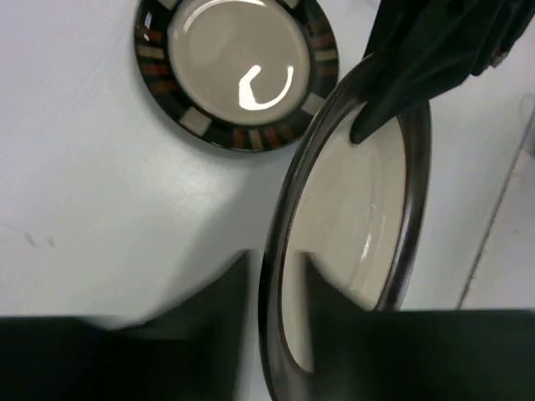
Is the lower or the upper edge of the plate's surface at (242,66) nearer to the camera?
lower

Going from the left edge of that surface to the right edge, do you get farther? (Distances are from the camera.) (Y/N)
Y

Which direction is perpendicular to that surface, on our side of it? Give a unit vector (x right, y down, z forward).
[0.26, -0.12, -0.96]

